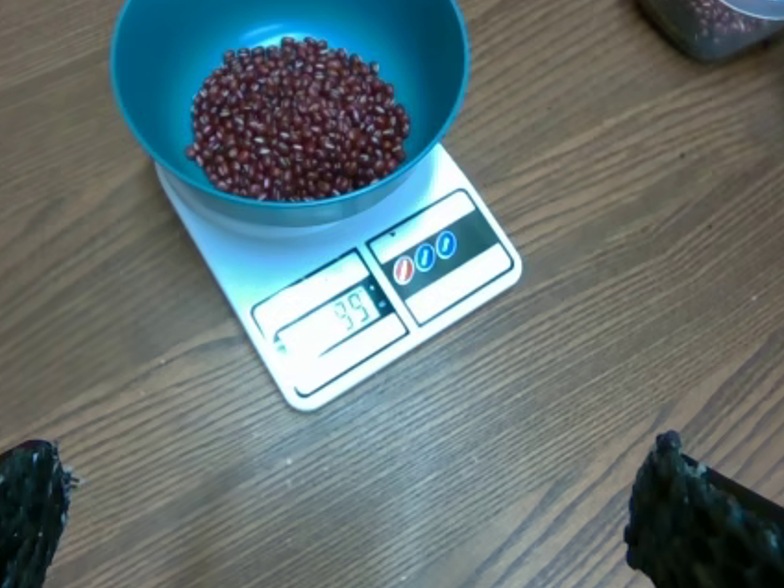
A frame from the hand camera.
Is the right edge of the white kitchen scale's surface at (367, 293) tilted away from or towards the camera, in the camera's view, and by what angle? 6 deg away
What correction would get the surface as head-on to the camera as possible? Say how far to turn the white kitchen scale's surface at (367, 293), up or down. Turn it 12 deg down
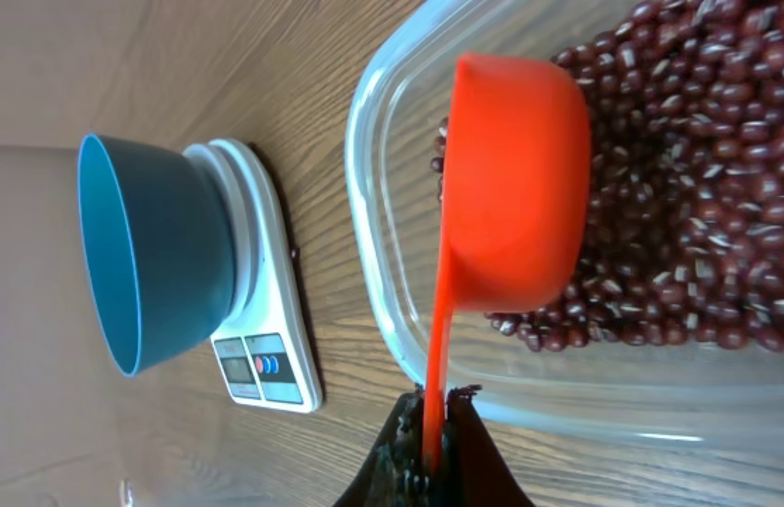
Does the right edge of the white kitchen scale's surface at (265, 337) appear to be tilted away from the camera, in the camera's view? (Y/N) N
